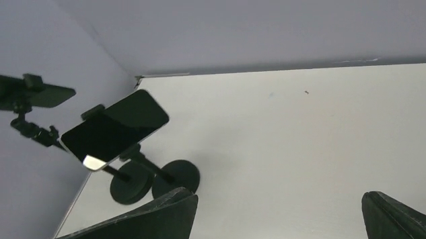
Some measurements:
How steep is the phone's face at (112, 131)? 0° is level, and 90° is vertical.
49 deg.

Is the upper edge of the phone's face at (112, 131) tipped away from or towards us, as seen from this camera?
Away from us.

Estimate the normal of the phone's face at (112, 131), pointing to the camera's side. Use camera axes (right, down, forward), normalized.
x=0.28, y=-0.30, z=-0.91

